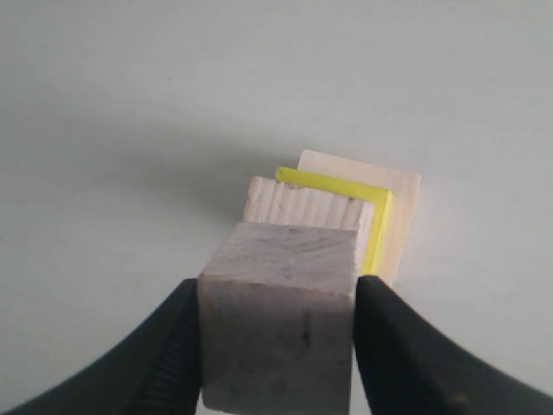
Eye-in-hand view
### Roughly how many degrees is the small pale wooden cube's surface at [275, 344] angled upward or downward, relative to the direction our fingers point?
7° upward.

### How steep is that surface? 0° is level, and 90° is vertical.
17°.

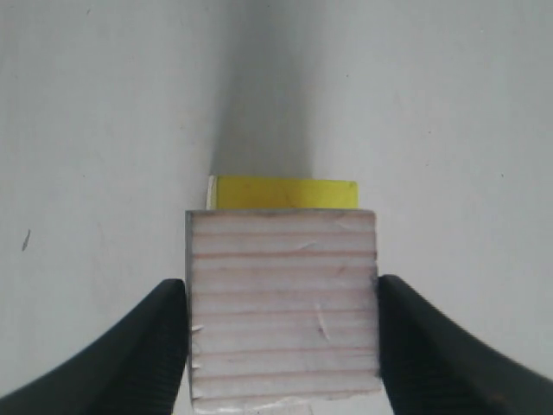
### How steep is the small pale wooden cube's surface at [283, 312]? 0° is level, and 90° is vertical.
2°.

